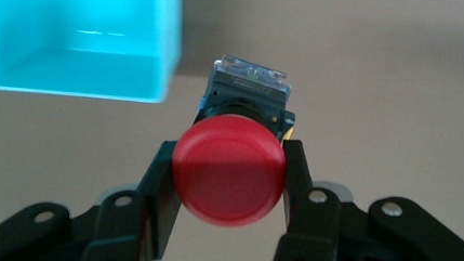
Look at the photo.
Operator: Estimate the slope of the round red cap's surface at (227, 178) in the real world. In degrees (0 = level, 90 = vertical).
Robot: 5°.
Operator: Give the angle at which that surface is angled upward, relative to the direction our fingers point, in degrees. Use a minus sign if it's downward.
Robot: -3
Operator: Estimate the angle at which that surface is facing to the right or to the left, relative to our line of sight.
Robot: 8° left.
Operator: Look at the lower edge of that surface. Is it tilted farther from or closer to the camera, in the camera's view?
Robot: Farther.
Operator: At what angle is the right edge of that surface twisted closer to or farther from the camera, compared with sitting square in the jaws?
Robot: 3° closer.
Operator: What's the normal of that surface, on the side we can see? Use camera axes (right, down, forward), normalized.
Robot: [-0.11, 0.41, -0.90]
